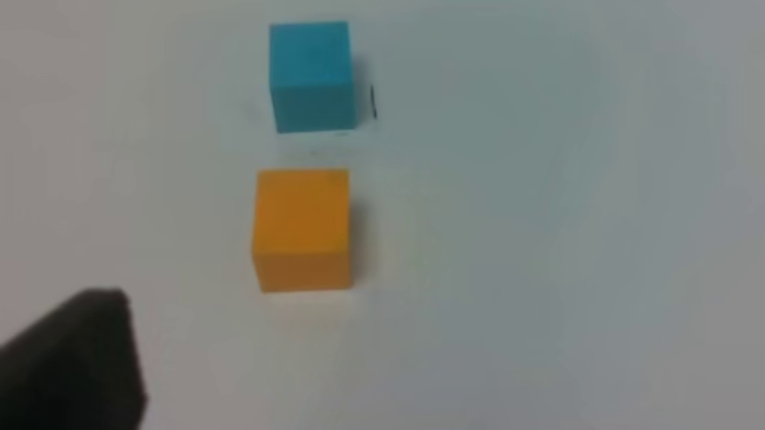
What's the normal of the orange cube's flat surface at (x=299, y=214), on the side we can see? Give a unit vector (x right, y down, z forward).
x=0.02, y=-0.48, z=-0.88

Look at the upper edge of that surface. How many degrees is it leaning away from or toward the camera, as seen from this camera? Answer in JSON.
{"direction": "away", "degrees": 29}

